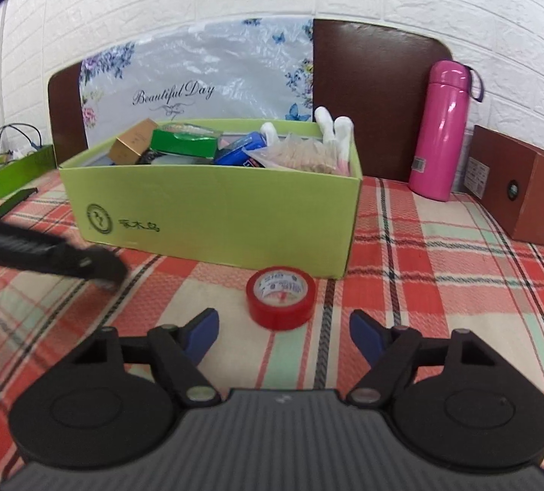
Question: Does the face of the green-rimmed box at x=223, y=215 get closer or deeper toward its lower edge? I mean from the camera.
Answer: deeper

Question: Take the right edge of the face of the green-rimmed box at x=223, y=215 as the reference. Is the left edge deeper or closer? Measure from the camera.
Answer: deeper

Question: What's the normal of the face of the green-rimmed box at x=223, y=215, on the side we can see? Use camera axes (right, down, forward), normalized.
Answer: [-0.22, 0.59, -0.78]

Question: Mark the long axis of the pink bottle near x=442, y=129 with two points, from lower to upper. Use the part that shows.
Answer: x=426, y=197 and x=451, y=60

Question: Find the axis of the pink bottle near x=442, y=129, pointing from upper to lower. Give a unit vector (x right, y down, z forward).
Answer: [-0.13, 0.90, 0.41]

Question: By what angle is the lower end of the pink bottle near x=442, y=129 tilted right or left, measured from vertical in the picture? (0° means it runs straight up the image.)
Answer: 10° left

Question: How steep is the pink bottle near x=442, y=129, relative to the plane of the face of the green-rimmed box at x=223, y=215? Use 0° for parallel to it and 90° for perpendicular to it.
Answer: 14°

